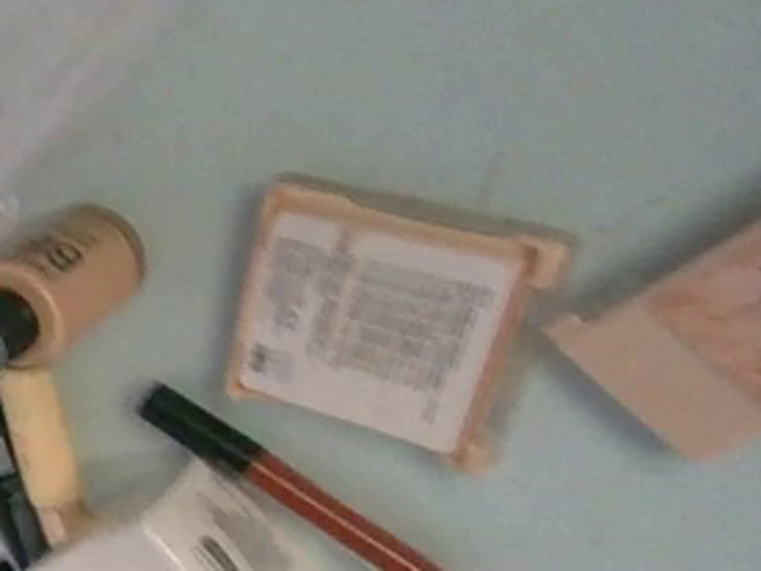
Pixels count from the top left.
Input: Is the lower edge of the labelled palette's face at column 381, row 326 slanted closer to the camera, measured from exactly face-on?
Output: No
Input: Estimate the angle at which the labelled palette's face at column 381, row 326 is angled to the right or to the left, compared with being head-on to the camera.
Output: 20 degrees to the left
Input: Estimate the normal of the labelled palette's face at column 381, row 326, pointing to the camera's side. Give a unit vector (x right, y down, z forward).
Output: x=-0.31, y=0.38, z=-0.87
